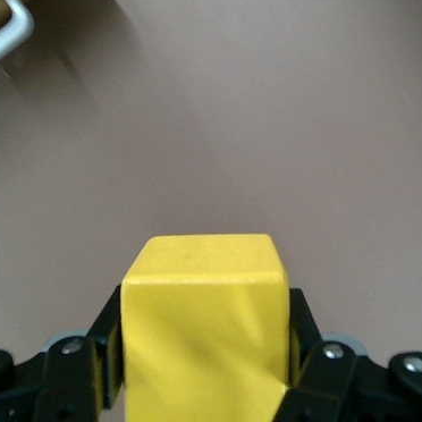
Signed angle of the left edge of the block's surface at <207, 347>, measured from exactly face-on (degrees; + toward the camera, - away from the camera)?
-2
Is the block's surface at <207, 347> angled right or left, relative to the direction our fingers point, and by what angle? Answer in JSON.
{"direction": "right", "degrees": 2}
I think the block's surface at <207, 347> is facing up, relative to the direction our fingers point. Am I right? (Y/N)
Y
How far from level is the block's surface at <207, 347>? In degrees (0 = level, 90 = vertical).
7 deg
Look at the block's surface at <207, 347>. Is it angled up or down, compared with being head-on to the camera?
Down
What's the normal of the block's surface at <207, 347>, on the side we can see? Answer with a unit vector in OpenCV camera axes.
[-0.03, 0.10, -0.99]
